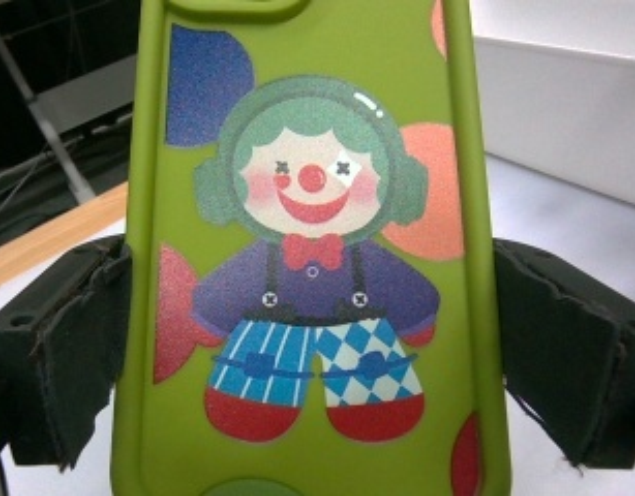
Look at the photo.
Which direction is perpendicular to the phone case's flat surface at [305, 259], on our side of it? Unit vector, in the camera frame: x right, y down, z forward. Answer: x=0.12, y=-0.19, z=-0.97
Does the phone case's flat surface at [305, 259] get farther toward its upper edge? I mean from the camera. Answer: yes
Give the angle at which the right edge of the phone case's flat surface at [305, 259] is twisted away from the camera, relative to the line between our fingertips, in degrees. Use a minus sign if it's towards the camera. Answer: 0
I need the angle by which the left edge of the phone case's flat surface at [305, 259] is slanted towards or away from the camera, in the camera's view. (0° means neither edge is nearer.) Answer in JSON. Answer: {"direction": "towards", "degrees": 5}
